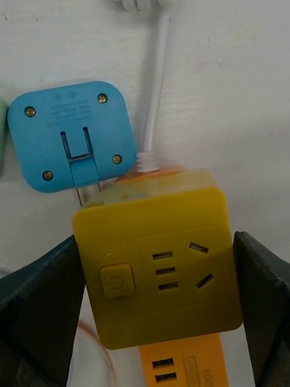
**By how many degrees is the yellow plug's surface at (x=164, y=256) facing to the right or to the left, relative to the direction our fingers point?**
Right by 3 deg

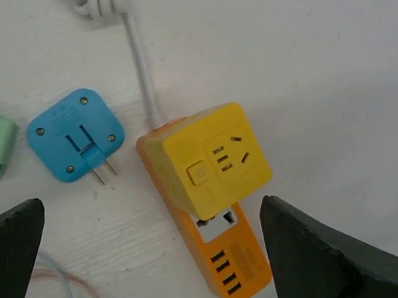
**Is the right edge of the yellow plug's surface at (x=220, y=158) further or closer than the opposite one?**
Further

